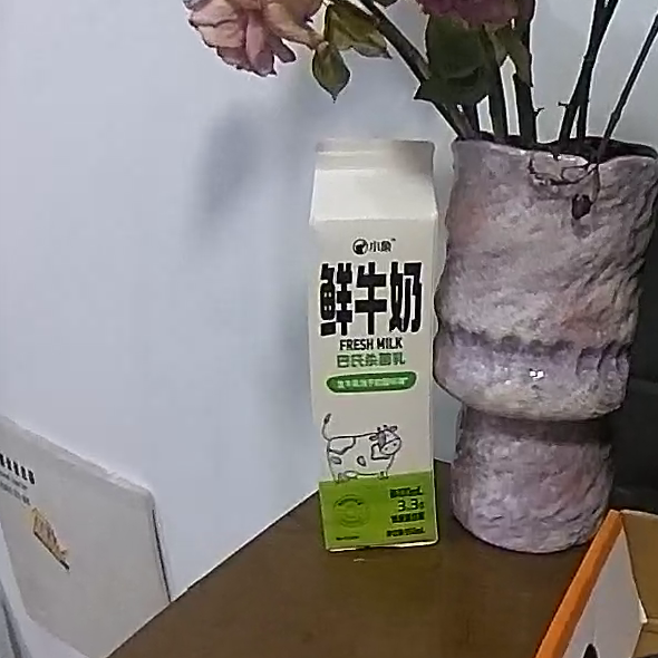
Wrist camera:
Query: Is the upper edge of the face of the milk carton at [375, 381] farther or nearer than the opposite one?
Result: nearer
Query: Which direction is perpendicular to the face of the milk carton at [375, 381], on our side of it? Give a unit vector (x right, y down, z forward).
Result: [-0.02, 0.28, -0.96]
